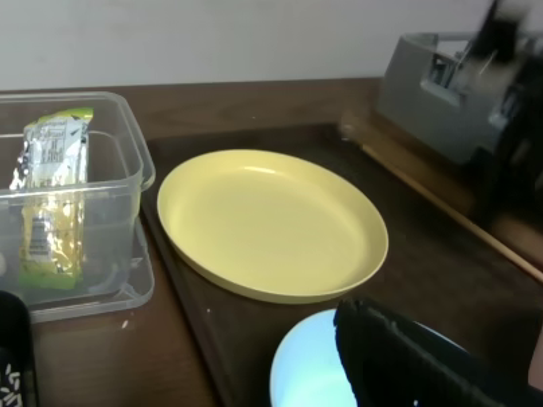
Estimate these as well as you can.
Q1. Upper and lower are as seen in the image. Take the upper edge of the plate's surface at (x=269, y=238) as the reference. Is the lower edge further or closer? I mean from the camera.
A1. Closer

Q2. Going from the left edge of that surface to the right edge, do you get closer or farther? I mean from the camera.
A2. Farther

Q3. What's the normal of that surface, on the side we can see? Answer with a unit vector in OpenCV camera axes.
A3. x=0.21, y=-0.78, z=-0.59

